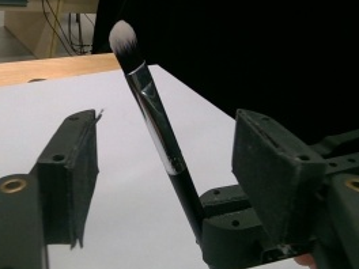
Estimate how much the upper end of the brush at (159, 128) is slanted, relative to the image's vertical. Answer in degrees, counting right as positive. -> -23
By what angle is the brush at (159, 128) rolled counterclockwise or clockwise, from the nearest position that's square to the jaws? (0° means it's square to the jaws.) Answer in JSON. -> {"direction": "counterclockwise", "degrees": 22}
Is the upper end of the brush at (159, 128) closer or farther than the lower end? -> closer
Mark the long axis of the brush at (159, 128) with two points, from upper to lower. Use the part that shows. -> (115, 22) and (206, 241)
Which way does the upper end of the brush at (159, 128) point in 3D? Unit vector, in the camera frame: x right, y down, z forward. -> (-0.30, -0.79, -0.54)
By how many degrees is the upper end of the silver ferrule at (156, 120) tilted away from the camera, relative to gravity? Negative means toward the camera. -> -4
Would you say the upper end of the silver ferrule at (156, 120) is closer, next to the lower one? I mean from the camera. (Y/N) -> Y
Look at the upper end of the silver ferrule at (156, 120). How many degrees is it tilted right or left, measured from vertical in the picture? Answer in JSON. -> {"direction": "left", "degrees": 22}
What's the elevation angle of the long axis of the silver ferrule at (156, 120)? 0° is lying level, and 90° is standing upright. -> 51 degrees
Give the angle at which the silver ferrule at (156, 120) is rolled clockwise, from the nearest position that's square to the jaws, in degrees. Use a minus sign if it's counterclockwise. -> -22
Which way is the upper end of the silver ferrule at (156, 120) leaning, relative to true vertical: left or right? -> left
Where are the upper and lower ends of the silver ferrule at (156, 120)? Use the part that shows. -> (135, 67) and (178, 173)
